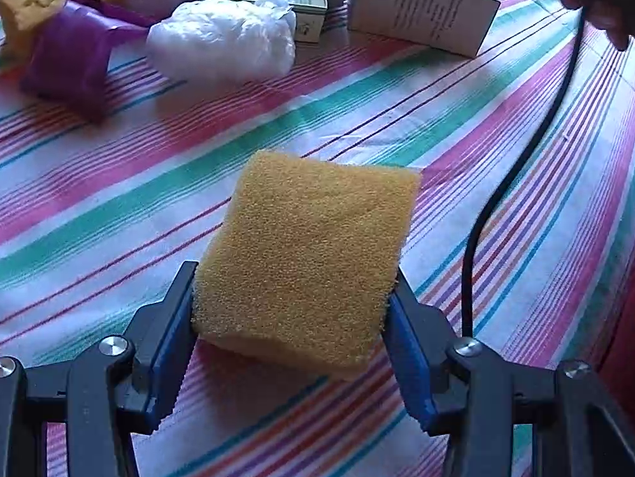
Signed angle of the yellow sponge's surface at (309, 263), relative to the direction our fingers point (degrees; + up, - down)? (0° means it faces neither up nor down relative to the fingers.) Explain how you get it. Normal (right, down, forward): x=0.04, y=-0.28, z=-0.96
Fingers: x=-0.08, y=-0.44, z=0.90
Result: 42
